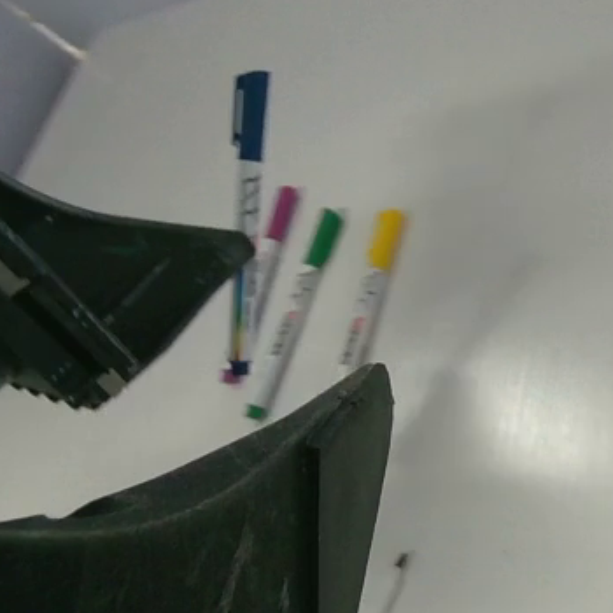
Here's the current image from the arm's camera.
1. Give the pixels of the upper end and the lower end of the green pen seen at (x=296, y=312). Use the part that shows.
(x=335, y=210) and (x=255, y=418)
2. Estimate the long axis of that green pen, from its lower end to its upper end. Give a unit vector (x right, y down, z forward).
[0.33, -0.91, 0.25]
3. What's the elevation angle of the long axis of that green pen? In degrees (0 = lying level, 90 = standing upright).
0 degrees
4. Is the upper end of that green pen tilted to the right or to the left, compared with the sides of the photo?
right
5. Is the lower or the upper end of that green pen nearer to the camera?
lower
